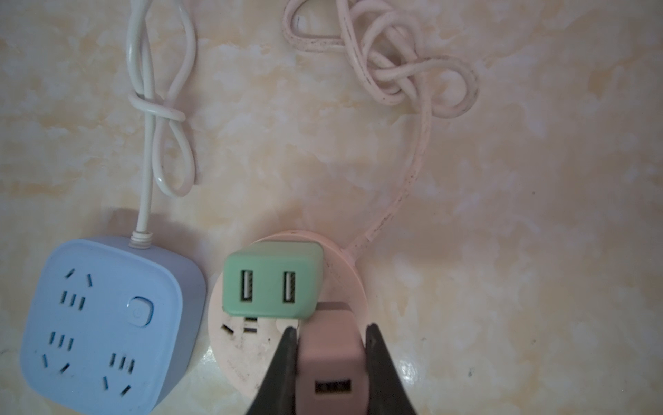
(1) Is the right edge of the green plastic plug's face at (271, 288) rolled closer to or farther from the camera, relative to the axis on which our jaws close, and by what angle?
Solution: Closer by 3°.
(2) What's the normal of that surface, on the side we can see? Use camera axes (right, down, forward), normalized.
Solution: (-0.03, -0.02, -1.00)
